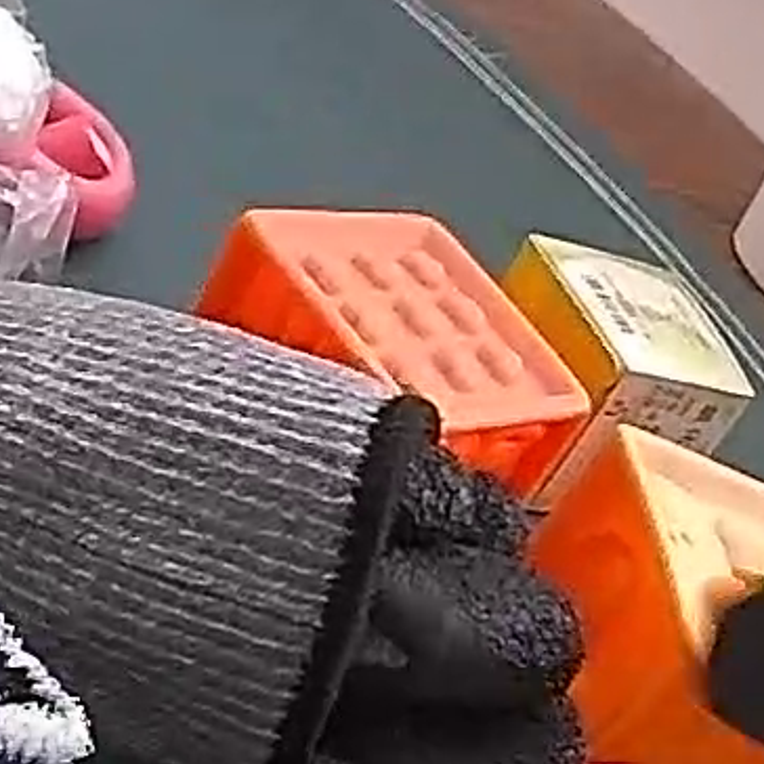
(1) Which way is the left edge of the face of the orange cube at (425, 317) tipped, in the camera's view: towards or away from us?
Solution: Towards
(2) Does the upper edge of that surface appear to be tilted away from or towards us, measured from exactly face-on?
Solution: Away
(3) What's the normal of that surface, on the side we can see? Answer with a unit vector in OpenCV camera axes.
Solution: (0.47, -0.72, -0.51)
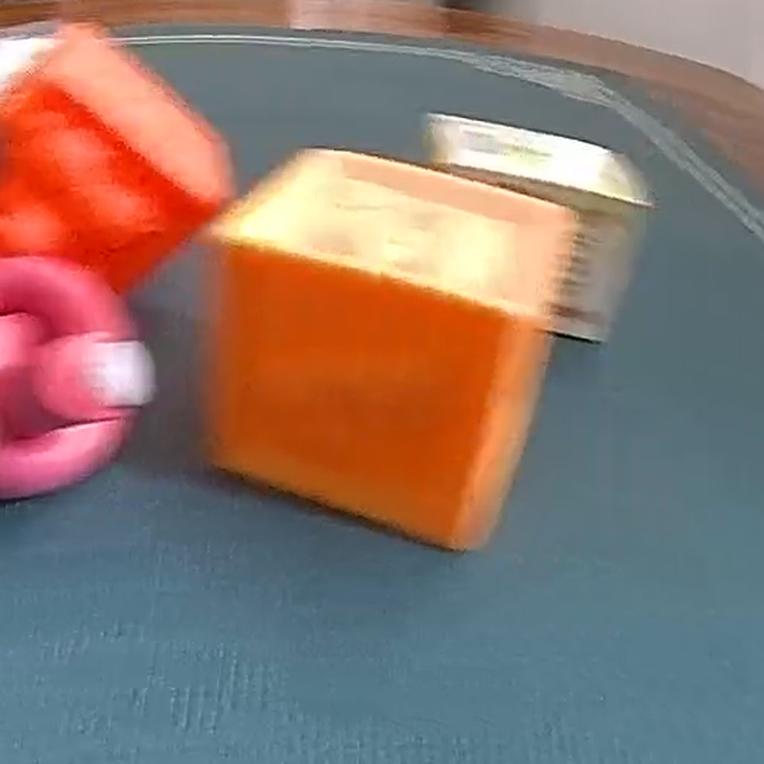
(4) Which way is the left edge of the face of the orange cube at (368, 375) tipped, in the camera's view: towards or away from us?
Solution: Away
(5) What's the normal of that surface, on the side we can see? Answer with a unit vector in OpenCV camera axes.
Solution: (-0.28, 0.44, -0.85)
